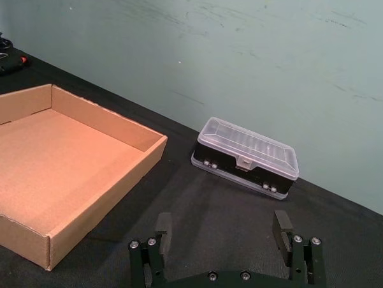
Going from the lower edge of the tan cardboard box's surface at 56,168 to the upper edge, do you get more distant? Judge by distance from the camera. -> yes
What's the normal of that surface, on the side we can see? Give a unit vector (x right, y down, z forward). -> x=0.29, y=-0.82, z=-0.49
